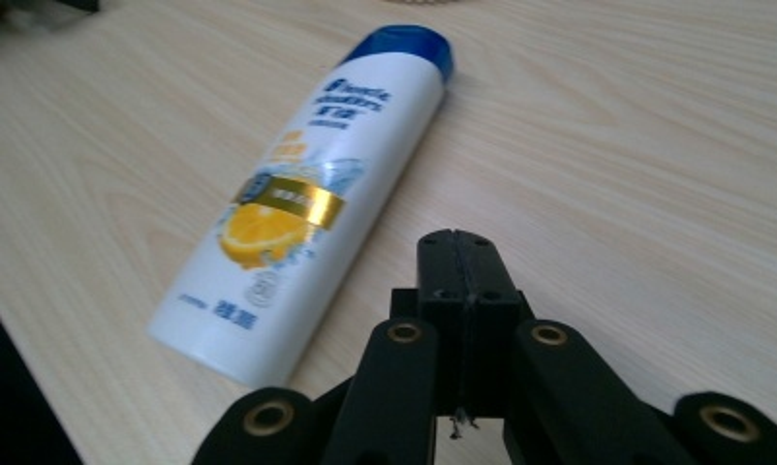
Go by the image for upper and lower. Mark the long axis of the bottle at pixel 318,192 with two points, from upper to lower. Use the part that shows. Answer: 423,22 and 211,367
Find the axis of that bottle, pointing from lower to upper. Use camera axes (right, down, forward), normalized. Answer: [0.42, -0.83, 0.36]
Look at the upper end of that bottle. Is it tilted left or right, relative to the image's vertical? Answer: right
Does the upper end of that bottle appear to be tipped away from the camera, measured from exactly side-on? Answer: yes
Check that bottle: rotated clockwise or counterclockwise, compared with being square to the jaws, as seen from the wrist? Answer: clockwise
